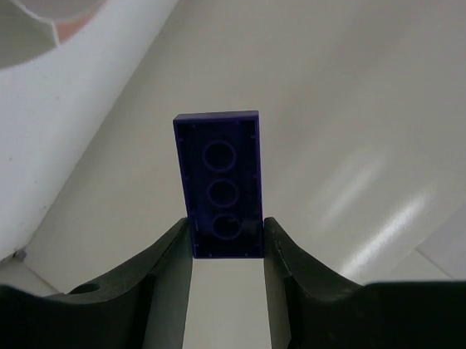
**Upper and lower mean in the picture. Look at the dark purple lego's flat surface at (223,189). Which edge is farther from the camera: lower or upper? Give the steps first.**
Normal (right, down, forward): [-0.09, 0.38, -0.92]
Result: the lower edge

